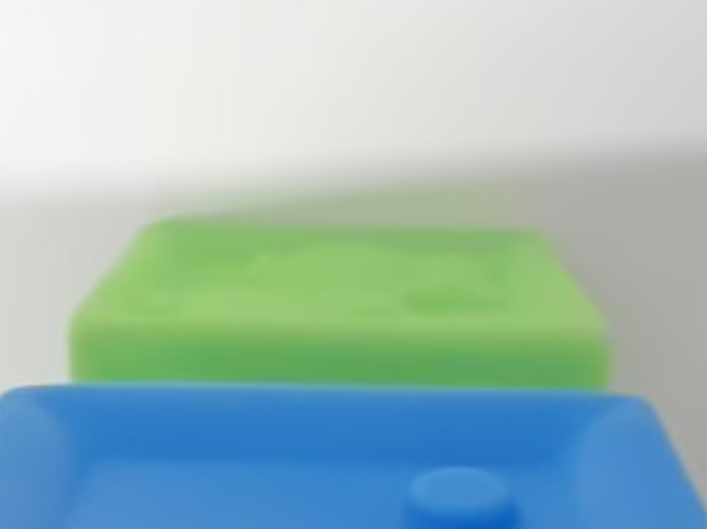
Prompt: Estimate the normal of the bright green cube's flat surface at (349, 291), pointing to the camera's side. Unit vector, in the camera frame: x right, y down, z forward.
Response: x=0.02, y=-0.98, z=-0.21

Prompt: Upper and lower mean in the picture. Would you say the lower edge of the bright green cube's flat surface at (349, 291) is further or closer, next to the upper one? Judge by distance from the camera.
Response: closer

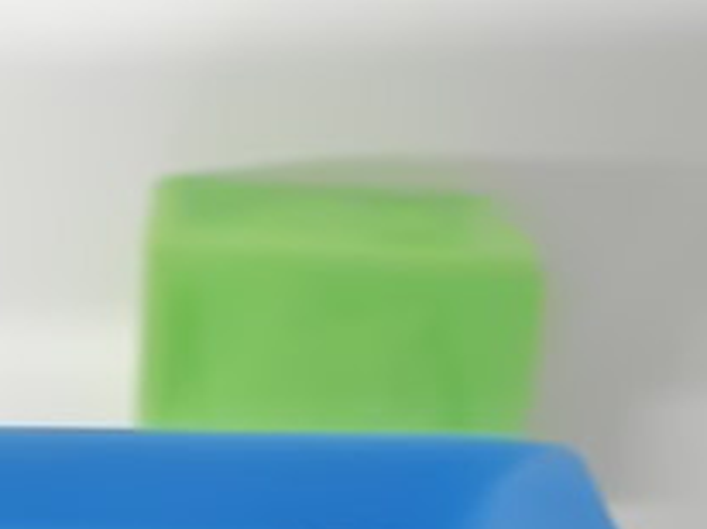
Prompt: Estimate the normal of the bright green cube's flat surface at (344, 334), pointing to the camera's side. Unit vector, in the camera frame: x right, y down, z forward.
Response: x=0.07, y=0.22, z=-0.97

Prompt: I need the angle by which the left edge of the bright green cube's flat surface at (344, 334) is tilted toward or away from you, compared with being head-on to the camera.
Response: 4° toward

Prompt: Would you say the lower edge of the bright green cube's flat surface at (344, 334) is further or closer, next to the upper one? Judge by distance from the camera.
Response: further

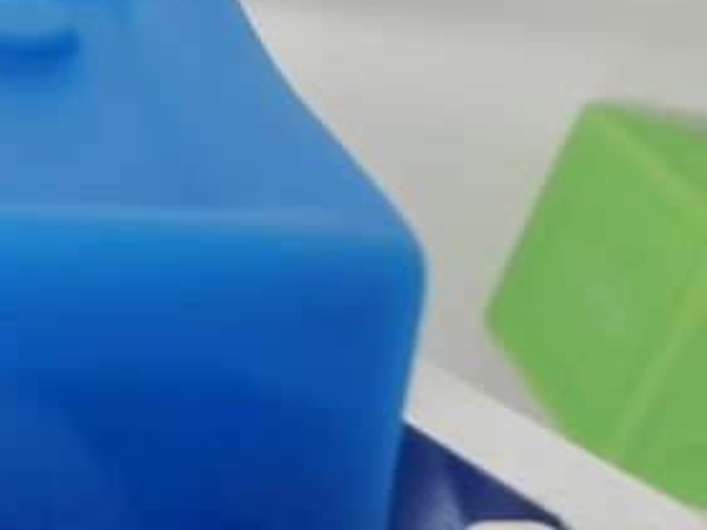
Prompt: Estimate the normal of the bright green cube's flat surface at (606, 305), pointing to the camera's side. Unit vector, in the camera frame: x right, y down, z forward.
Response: x=-0.87, y=-0.19, z=-0.46

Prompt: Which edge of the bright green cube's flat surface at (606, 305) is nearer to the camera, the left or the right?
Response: right

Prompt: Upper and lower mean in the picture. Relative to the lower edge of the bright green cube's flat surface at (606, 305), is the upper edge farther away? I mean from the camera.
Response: yes

